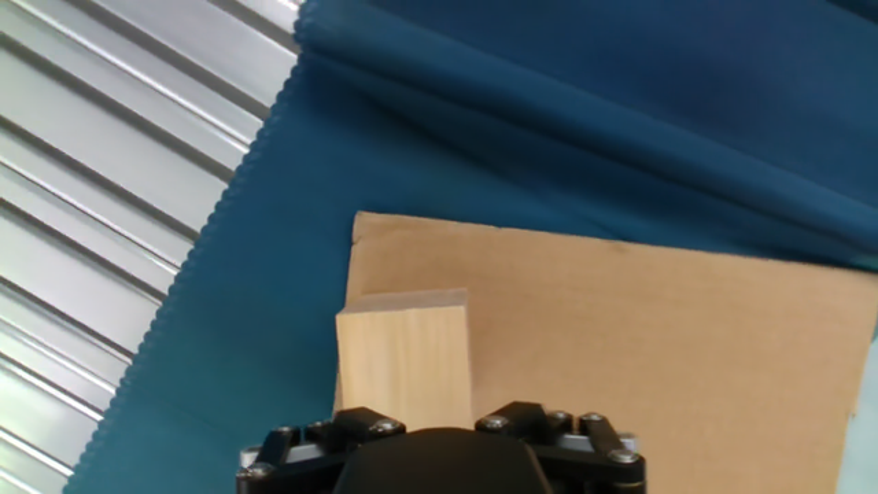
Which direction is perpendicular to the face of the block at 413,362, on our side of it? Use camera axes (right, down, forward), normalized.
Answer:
[-0.02, 0.09, -1.00]
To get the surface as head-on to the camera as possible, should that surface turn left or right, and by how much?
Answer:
turn it 4 degrees right
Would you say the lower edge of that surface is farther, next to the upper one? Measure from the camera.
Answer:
yes
